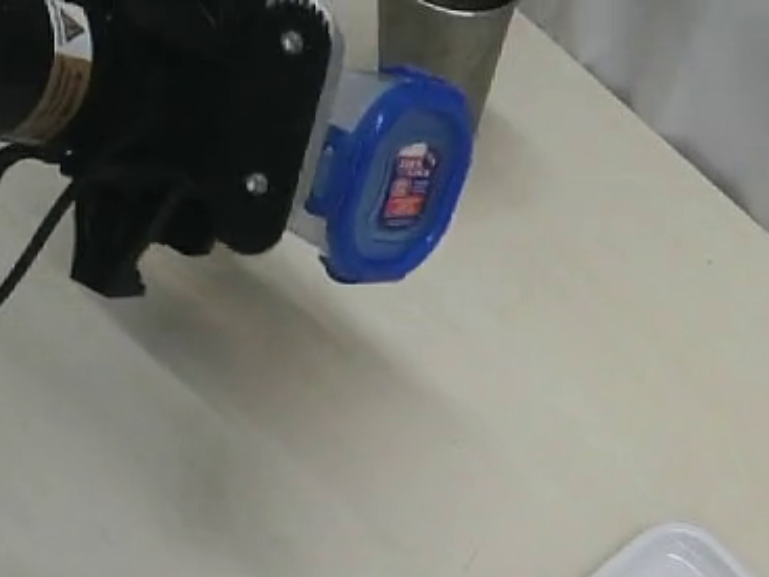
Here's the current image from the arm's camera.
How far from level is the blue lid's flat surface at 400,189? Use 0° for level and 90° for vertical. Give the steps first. Normal (right, down, forward): x=0.65, y=0.50, z=-0.57
Up: x=0.10, y=-0.66, z=-0.75
Result: 81°.
